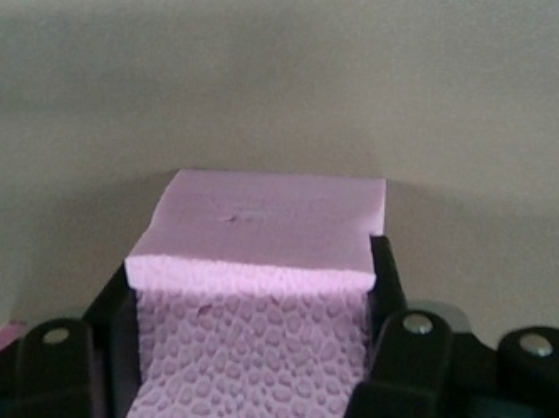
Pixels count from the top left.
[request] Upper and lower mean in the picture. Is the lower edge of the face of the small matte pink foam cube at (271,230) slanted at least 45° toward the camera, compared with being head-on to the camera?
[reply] yes
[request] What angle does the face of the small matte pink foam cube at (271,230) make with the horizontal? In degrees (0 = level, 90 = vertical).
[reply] 89°
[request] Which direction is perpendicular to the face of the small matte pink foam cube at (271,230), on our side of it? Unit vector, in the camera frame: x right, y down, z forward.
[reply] (0.05, -0.93, -0.35)
